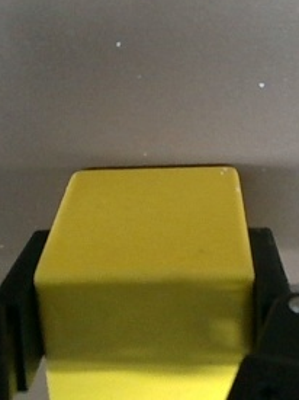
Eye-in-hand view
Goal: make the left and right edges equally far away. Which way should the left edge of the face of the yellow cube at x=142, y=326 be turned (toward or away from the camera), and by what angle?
turn it 5° toward the camera
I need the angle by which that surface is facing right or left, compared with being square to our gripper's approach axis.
1° left
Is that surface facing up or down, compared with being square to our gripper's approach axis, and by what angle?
5° down
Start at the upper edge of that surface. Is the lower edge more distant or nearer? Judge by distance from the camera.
more distant
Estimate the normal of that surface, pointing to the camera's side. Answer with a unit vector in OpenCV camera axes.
x=-0.07, y=0.45, z=-0.89
